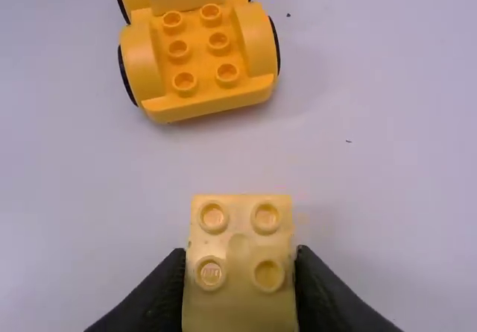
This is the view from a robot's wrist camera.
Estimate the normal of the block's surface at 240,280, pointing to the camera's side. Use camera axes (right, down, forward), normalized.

x=-0.01, y=-0.29, z=-0.96

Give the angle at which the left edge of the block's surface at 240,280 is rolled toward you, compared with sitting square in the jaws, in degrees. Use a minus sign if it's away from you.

0

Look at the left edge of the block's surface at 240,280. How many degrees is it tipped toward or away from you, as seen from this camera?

0°

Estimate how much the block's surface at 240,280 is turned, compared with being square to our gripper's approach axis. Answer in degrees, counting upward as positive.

44

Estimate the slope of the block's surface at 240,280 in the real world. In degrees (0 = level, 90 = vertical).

5°

